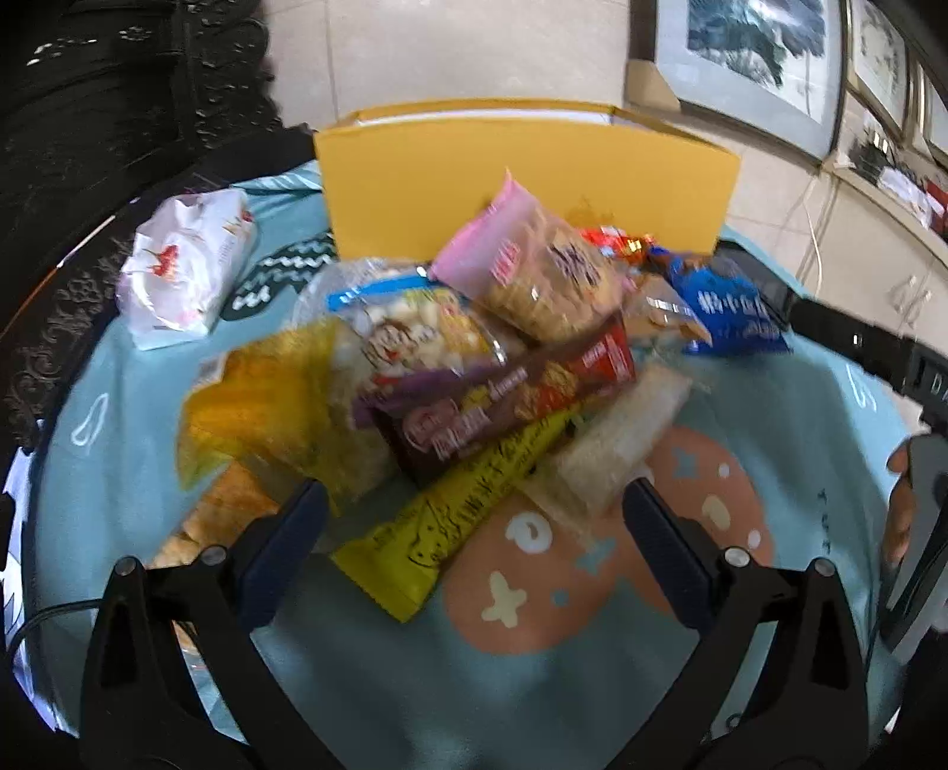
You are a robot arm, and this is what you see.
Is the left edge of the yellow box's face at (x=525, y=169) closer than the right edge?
Yes

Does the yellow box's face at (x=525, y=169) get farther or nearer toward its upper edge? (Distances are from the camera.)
Nearer

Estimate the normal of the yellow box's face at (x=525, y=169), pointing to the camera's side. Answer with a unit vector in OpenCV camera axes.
[0.15, 0.75, -0.65]

